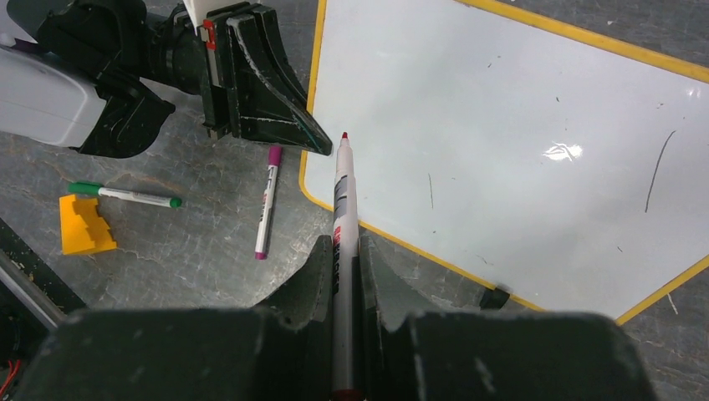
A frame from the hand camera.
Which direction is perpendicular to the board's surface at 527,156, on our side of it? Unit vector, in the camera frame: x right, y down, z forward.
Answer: [-0.42, 0.57, -0.70]
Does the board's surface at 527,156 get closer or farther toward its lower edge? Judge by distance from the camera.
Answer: farther
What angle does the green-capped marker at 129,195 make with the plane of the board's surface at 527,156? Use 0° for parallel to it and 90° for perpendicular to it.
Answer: 12 degrees
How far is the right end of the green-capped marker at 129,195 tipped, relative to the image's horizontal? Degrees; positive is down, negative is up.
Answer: 10
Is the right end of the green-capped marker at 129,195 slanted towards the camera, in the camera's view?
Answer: yes
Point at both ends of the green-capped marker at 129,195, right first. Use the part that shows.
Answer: 181,204 and 69,185
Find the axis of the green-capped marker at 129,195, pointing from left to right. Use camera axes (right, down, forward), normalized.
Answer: [0.97, 0.15, -0.16]
